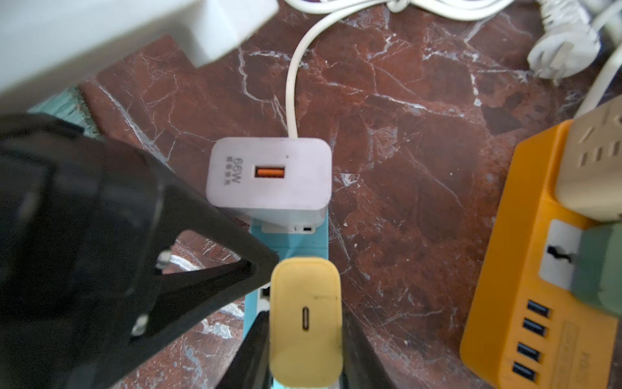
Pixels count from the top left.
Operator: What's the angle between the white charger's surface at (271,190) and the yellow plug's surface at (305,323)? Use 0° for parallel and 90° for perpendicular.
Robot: 1 degree
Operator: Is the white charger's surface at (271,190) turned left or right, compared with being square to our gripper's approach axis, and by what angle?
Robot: 4 degrees left
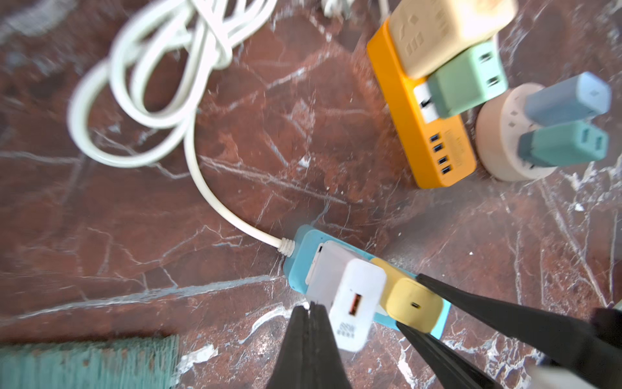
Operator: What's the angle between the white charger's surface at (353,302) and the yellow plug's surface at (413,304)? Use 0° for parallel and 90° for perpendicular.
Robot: 2 degrees
